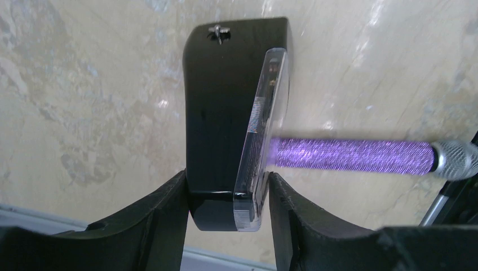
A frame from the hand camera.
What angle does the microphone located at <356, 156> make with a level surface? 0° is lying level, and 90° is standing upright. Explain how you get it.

Ends: right <477, 162>; left <268, 152>
Axis, left to right (right, down, forward): [0.99, 0.04, -0.11]
Up: [-0.07, 0.33, -0.94]
Result: 3°.

